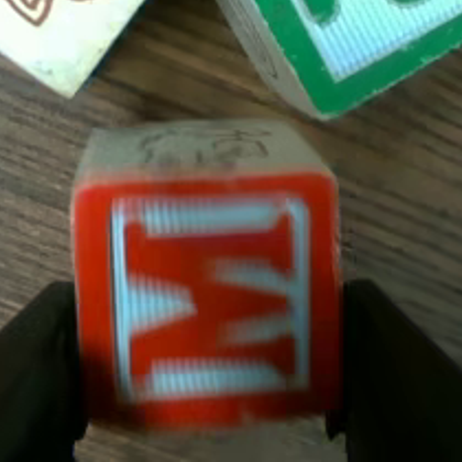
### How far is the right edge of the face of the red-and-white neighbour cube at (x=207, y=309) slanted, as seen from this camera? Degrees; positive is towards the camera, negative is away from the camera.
-2

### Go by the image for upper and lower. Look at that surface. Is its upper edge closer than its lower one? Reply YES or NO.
YES

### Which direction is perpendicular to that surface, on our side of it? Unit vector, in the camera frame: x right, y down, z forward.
(0.06, 0.28, -0.96)

